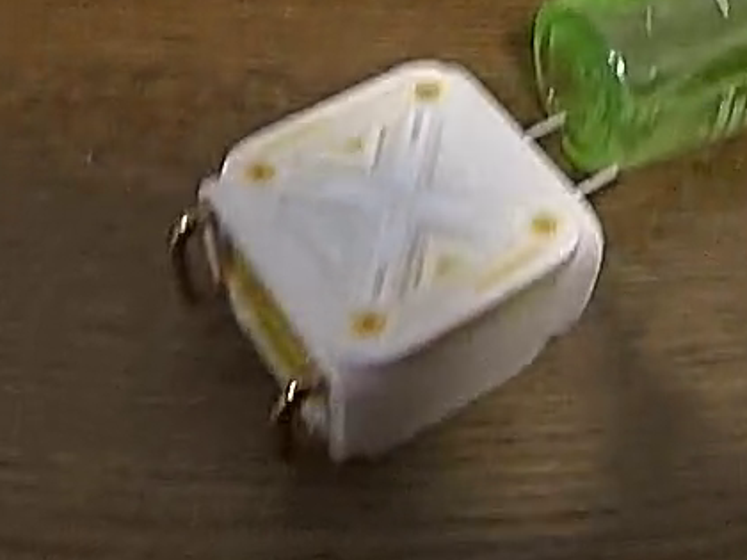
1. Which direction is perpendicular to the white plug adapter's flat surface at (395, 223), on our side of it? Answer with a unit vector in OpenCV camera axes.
(0.03, -0.49, -0.87)
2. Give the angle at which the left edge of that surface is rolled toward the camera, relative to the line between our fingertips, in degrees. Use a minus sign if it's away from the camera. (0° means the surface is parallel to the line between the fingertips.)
-2
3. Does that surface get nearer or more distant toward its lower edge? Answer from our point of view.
Nearer.
